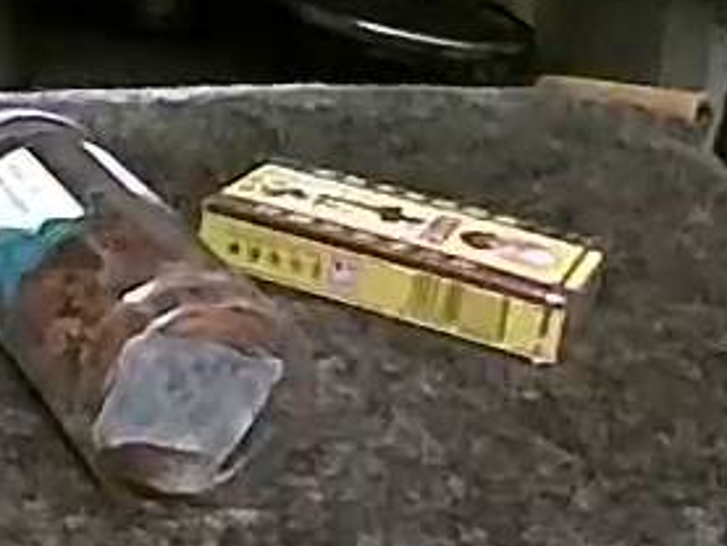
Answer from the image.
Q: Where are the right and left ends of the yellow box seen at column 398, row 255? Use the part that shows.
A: column 589, row 311 and column 205, row 201
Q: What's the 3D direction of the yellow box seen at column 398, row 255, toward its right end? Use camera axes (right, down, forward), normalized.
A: x=0.92, y=0.26, z=-0.30
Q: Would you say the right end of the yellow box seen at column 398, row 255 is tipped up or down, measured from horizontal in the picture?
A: down
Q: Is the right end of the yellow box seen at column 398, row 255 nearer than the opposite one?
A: yes
